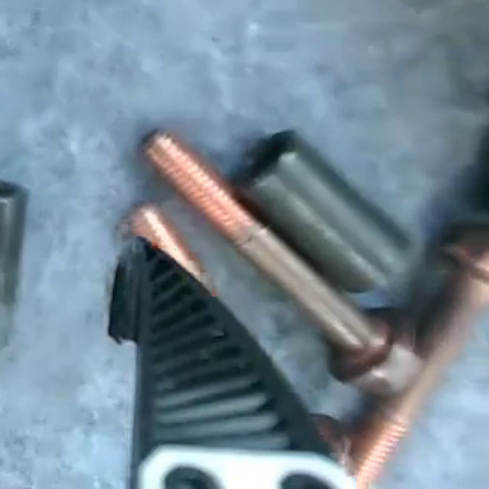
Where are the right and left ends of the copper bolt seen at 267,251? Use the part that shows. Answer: 406,385 and 150,138
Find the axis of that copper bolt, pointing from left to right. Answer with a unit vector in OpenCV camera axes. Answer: x=0.67, y=0.67, z=0.33
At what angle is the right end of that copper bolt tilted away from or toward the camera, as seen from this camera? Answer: Away by 22°
